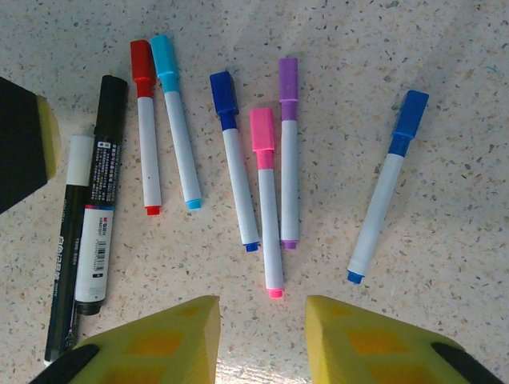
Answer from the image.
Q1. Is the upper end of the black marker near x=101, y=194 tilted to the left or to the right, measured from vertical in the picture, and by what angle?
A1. 7 deg right

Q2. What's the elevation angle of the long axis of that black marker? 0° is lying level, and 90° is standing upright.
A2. 1 deg

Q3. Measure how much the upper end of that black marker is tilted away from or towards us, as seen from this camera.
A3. 0 deg

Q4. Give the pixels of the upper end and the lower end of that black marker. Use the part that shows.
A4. x=116, y=77 and x=88, y=315

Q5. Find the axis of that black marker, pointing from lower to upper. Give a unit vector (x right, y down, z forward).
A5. x=0.10, y=-0.99, z=0.05

